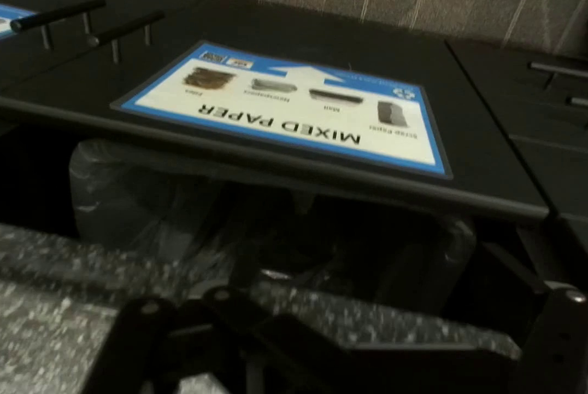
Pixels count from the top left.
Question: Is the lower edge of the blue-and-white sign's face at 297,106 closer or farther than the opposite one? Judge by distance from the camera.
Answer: Closer.

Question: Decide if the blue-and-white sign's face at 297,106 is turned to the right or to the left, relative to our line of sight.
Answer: To the right.

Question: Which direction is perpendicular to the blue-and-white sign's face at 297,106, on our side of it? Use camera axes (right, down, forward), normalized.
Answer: (0.15, -0.81, -0.57)

